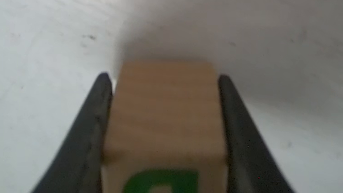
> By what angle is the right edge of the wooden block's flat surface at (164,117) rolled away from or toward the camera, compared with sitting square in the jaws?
0 degrees
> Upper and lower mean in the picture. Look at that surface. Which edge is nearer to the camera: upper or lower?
the lower edge
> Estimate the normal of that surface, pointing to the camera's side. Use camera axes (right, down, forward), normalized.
x=0.01, y=-0.78, z=-0.63
